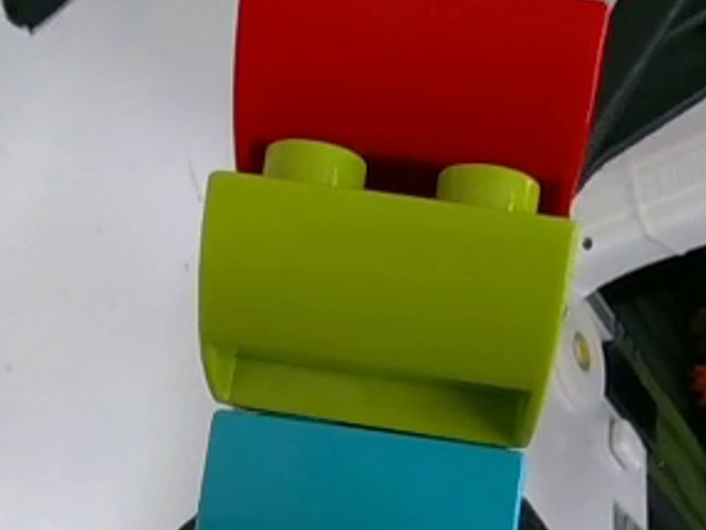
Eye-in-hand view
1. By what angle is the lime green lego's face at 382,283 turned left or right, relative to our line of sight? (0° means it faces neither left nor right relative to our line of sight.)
6 degrees left
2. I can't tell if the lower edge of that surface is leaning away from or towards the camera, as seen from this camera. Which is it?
Away
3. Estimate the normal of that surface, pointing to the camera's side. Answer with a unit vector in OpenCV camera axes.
x=-0.14, y=0.13, z=-0.98
